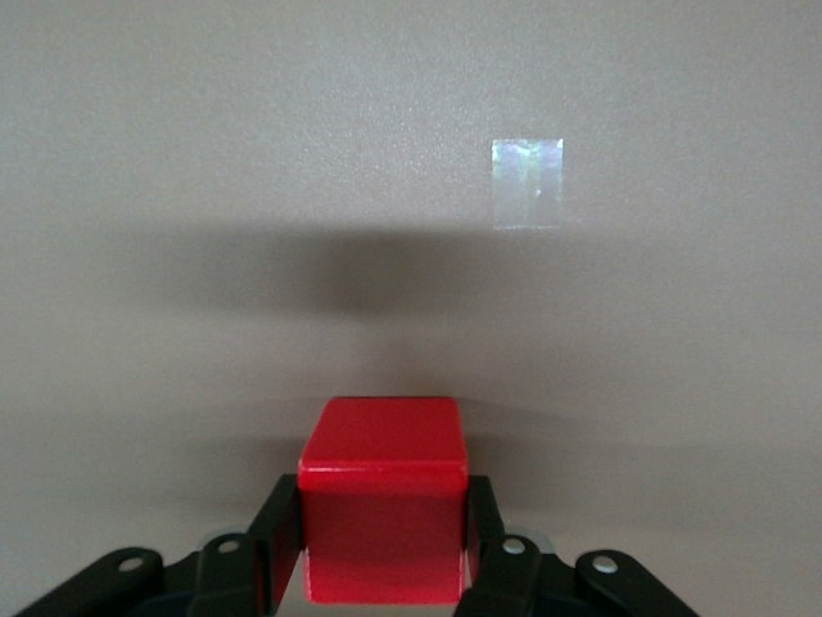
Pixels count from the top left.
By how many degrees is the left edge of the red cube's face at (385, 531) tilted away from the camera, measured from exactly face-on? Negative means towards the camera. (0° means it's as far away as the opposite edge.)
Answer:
4
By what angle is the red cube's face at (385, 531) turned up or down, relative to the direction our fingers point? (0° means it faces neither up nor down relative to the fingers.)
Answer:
down by 9 degrees
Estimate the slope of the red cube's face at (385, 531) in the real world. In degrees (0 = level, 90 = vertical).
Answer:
1 degree
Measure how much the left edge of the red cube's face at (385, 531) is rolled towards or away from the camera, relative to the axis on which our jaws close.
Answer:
0 degrees
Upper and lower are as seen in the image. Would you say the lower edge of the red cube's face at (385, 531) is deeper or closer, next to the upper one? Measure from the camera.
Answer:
deeper
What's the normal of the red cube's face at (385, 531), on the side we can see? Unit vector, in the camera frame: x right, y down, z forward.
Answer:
[-0.01, 0.24, -0.97]
